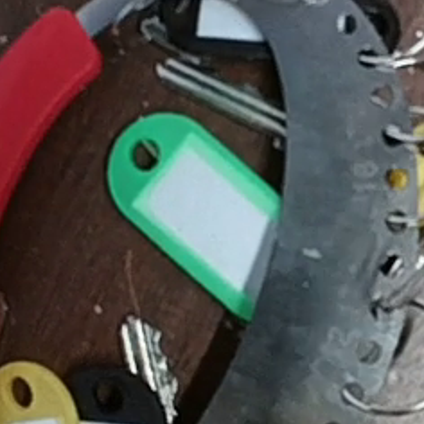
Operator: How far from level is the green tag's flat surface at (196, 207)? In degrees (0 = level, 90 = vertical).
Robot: 4°.
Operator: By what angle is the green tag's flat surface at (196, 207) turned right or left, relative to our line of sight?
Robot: Left by 7°.
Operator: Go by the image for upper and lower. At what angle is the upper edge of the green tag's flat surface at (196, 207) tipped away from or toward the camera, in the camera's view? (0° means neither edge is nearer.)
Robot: Away by 5°.
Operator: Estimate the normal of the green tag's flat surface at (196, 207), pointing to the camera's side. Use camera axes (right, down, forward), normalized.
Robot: x=-0.10, y=-0.08, z=-0.99
